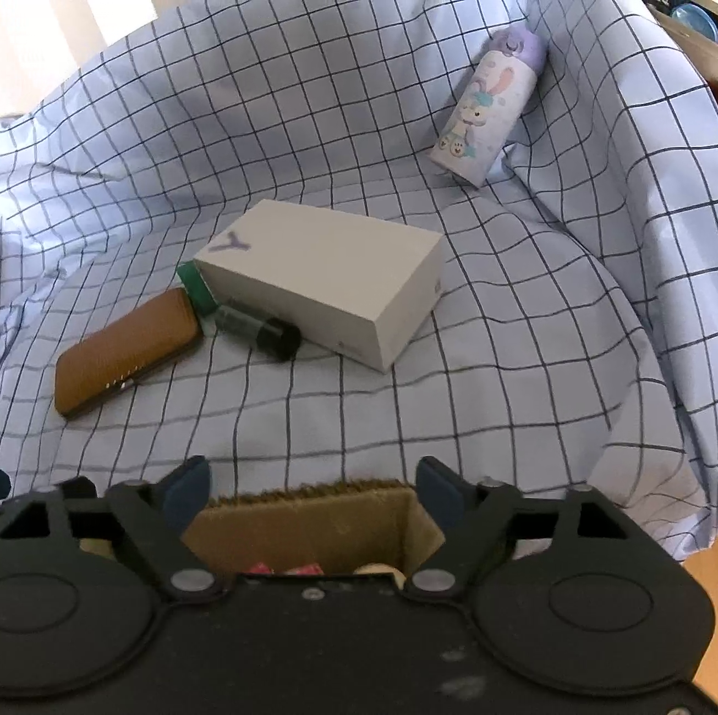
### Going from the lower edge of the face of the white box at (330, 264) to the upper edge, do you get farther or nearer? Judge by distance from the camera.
farther

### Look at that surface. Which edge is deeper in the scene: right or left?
left

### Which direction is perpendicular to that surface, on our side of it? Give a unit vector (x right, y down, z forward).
(-0.17, -0.61, -0.78)

